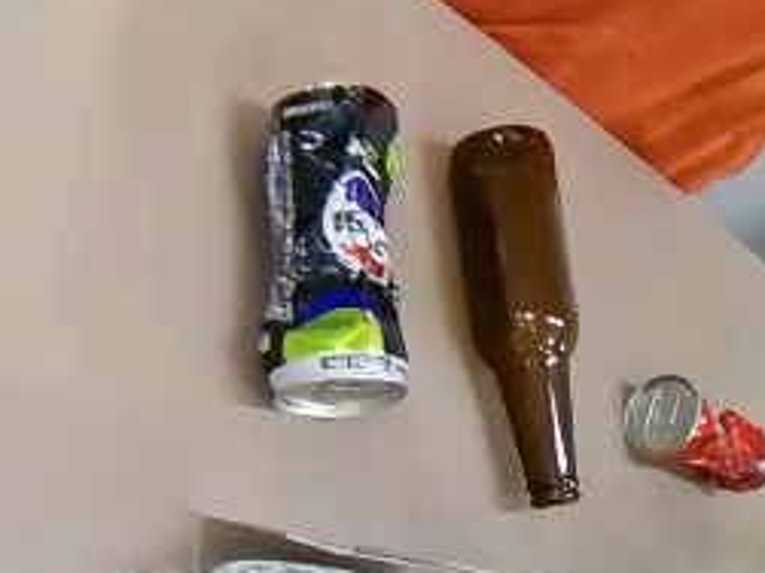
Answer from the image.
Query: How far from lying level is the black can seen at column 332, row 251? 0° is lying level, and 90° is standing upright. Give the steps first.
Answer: Ends: upper column 333, row 86; lower column 338, row 416
Axis, lower to upper (right, down, forward): [-0.05, -0.94, 0.33]
Up: [0.74, -0.28, -0.62]
Result: 1°.
